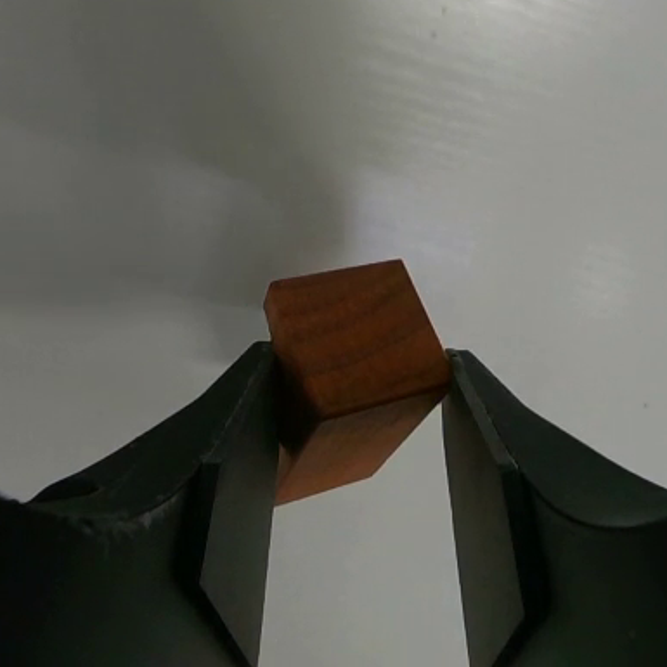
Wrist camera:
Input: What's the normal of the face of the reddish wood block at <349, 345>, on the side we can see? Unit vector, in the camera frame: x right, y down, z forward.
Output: [0.11, -0.56, -0.82]
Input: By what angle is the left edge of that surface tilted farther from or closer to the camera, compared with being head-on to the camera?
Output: 9 deg closer
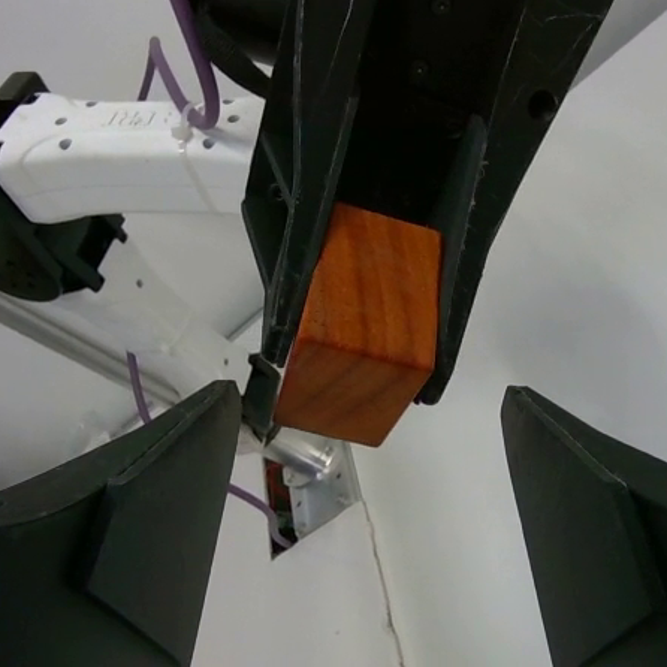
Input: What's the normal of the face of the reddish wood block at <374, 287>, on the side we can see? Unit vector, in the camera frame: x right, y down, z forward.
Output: [0.18, -0.50, -0.85]
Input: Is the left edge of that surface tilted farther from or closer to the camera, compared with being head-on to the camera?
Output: closer
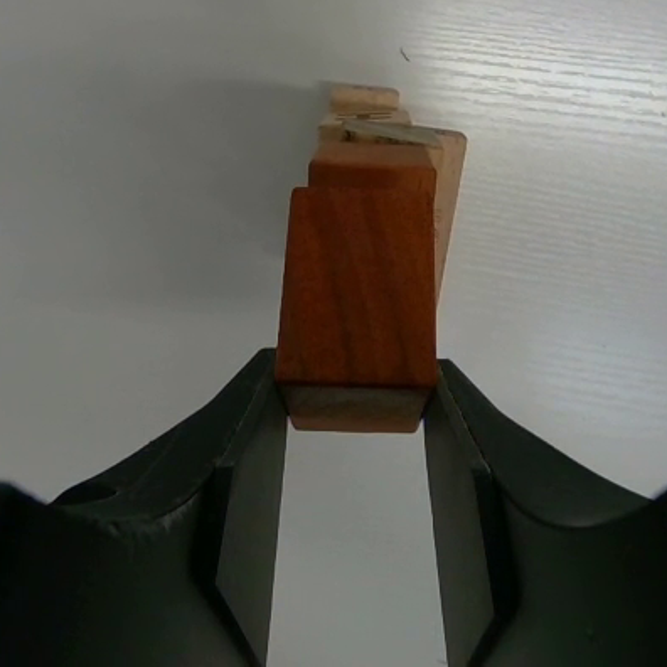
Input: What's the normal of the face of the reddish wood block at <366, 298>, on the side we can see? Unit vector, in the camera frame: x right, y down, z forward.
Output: [0.02, -0.31, -0.95]
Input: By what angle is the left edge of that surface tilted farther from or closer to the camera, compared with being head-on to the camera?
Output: 4 deg closer
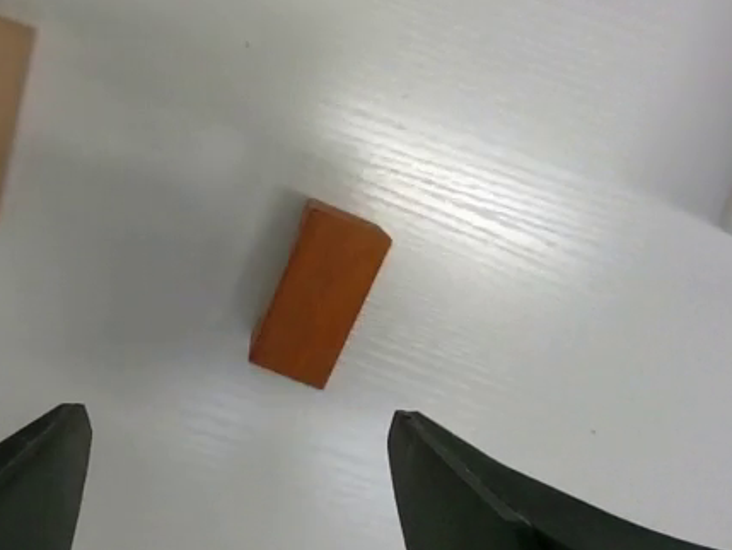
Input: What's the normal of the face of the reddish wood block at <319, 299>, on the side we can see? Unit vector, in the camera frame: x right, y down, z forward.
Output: [0.11, 0.23, -0.97]
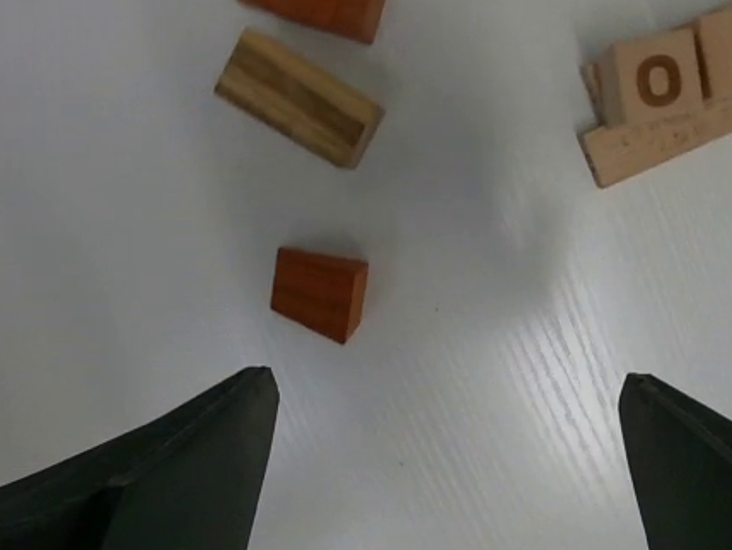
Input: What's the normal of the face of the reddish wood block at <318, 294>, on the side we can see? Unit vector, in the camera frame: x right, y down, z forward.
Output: [-0.73, -0.07, -0.68]
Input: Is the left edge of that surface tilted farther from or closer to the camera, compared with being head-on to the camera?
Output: farther
